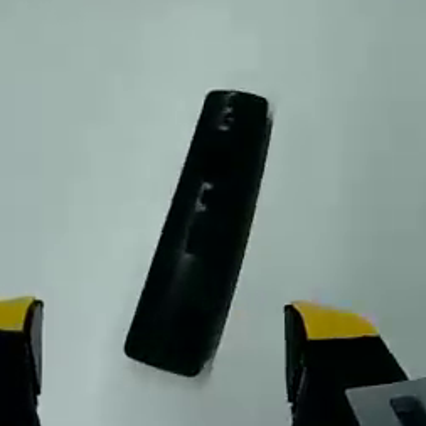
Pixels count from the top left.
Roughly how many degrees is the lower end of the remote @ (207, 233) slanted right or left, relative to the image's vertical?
14 degrees left

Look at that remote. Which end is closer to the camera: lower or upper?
Lower

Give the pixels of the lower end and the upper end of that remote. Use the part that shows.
(168, 372) and (240, 91)

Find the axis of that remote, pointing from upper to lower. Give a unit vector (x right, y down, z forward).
(-0.22, 0.94, -0.26)

